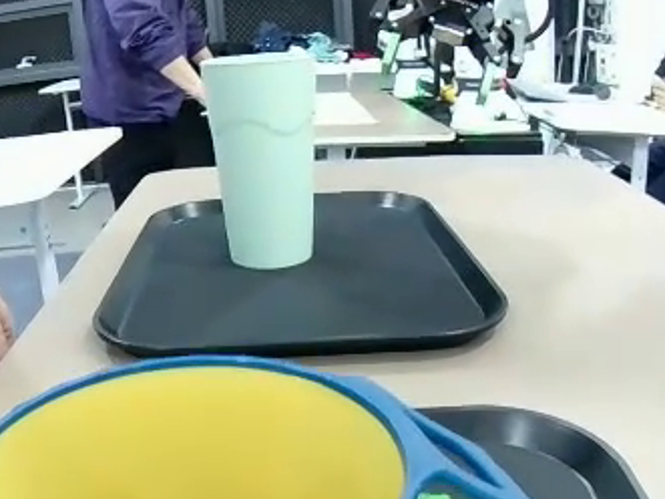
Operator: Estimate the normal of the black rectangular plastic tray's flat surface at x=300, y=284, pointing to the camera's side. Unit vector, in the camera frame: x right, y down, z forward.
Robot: (-0.02, -0.95, -0.31)
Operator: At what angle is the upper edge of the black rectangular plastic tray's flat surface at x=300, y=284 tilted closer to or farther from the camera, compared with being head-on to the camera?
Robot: Farther by 70 deg.
